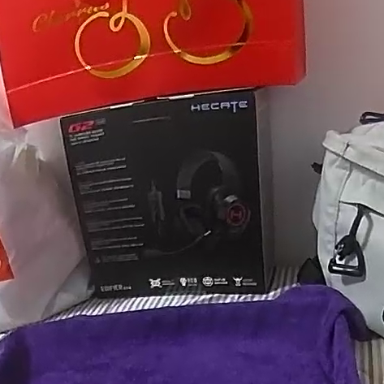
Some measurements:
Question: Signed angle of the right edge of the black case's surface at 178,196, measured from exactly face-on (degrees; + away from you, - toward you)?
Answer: -16

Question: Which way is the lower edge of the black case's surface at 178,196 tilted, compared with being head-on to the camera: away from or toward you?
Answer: Away.

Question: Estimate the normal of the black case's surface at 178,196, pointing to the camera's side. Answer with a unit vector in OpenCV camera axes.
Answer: [-0.25, 0.28, -0.93]

